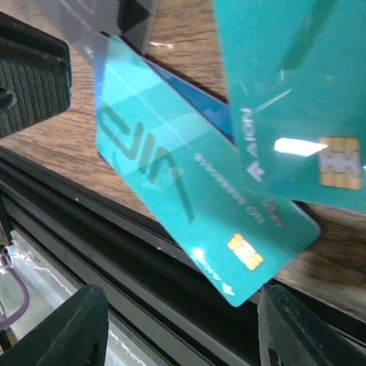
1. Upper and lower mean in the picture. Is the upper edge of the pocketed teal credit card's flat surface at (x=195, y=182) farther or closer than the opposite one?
Closer
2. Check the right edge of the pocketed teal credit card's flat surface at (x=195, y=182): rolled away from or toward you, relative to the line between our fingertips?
Toward
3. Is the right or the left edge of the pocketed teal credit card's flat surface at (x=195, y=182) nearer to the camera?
Right
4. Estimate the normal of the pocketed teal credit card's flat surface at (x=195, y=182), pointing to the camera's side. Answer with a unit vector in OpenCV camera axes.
(-0.72, 0.38, -0.58)
